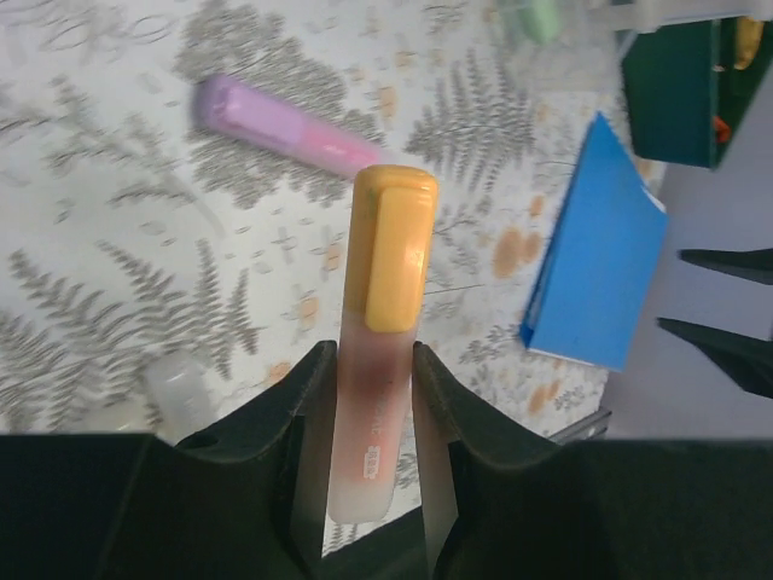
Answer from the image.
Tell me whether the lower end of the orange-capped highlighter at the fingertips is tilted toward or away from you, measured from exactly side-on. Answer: Away
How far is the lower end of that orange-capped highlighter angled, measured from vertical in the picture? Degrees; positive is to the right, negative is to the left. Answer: -5
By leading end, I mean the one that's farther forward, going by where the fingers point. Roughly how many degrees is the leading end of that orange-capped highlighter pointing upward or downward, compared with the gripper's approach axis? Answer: 62 degrees up
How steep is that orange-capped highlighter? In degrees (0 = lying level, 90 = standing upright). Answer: 4 degrees
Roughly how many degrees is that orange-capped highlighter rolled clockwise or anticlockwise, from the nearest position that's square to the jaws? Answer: 5 degrees clockwise
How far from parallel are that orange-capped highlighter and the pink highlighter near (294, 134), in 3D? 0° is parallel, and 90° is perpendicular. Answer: 73 degrees
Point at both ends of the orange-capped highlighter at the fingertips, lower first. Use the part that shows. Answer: (360, 525) and (393, 165)
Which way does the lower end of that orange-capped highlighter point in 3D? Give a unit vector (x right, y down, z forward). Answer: x=-0.09, y=0.93, z=0.36
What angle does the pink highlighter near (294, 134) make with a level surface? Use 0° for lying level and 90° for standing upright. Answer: 3 degrees
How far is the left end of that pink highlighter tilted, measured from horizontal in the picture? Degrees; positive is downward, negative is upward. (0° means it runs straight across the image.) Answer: -22
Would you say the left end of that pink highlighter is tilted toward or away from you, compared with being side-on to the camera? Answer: Toward
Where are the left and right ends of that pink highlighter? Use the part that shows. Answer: (198, 95) and (381, 169)
